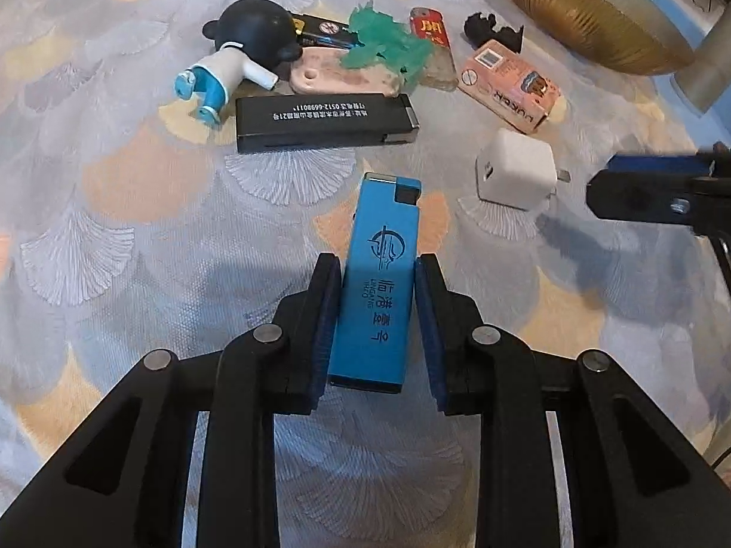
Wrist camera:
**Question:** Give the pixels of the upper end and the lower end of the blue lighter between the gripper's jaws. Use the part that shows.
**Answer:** column 392, row 176 and column 360, row 390

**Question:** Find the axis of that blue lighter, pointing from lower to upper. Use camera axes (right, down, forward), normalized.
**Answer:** x=0.16, y=-0.93, z=0.32

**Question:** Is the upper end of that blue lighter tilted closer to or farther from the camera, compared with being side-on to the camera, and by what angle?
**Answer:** Farther from the camera by 19 deg.

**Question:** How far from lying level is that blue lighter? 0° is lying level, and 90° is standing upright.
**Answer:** 2 deg.

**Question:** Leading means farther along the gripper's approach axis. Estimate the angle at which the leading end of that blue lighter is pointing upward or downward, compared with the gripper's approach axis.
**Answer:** Upward by 40 deg.

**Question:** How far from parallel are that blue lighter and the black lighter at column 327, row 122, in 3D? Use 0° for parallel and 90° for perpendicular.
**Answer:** 64 deg.

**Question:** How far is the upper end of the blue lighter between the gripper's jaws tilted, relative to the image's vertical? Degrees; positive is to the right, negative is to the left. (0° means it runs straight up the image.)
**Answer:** 9

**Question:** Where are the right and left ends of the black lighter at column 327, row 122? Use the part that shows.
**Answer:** column 419, row 119 and column 235, row 126

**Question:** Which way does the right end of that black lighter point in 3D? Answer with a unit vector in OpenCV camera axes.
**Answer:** x=0.91, y=-0.19, z=0.36

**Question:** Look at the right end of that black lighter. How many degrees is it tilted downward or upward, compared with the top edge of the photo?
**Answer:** Upward by 2 deg.

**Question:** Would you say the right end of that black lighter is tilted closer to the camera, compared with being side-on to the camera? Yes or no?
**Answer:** No.

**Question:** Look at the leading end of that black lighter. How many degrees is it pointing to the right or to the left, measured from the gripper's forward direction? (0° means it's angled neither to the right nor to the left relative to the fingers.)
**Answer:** To the right by 65 deg.

